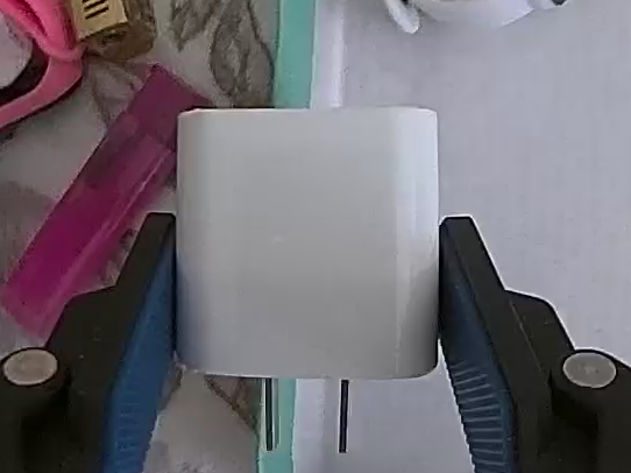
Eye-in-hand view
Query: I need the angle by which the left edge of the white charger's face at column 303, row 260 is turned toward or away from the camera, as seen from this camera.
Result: away from the camera by 3 degrees
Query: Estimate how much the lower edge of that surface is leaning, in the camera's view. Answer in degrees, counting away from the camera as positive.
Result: 6
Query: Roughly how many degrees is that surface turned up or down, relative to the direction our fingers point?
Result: up by 26 degrees
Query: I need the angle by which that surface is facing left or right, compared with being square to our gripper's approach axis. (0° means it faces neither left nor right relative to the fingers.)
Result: left by 3 degrees
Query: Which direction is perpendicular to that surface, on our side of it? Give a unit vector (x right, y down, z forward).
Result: x=-0.03, y=0.08, z=-1.00
